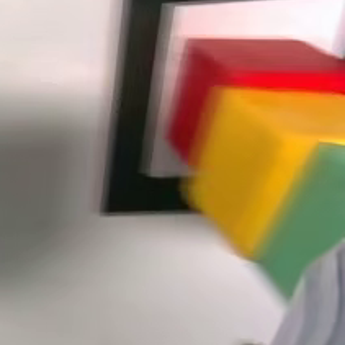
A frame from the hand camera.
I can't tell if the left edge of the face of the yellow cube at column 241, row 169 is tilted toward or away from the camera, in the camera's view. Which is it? away from the camera
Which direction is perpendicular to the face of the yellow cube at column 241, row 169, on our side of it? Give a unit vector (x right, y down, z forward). [-0.92, -0.06, -0.38]
